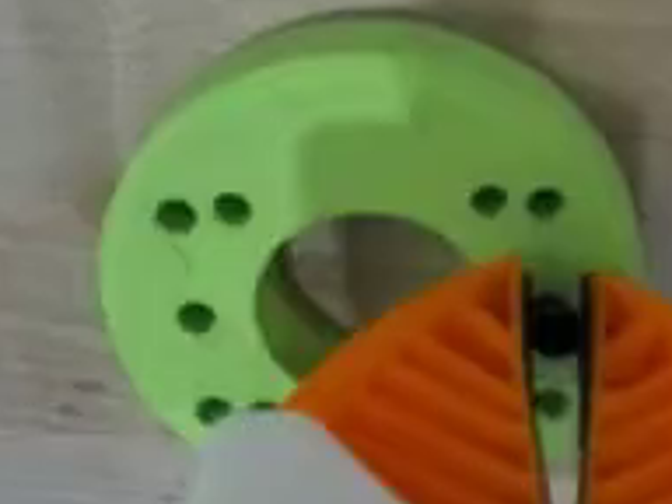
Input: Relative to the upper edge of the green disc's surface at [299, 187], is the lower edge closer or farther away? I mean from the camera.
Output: farther away
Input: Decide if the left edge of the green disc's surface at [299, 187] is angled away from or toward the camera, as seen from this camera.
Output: away
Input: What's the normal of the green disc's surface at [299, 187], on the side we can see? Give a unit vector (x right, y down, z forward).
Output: (-0.14, 0.51, -0.85)
